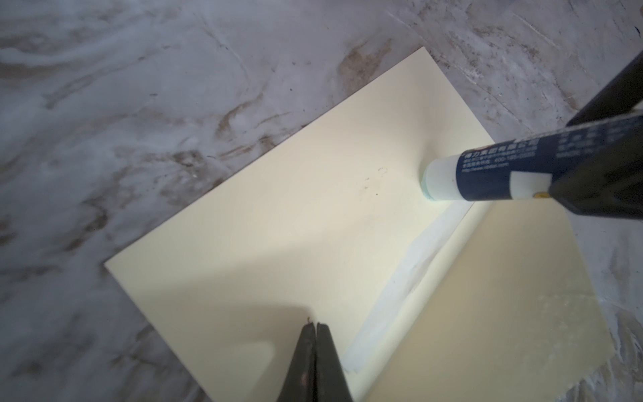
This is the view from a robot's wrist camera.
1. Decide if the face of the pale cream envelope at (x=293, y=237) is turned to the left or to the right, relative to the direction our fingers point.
Right
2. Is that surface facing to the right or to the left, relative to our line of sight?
Right
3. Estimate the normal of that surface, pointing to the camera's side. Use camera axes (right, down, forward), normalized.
(0.32, -0.26, -0.91)
